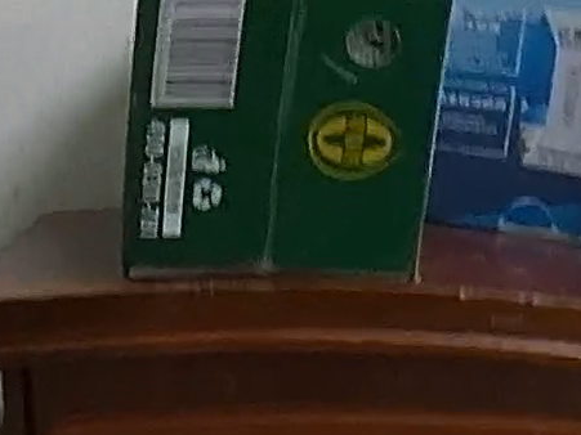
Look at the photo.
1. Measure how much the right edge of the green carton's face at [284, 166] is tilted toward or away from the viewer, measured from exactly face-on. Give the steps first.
Normal (right, down, forward): [0.05, 0.09, -0.99]
Result: 2 deg away
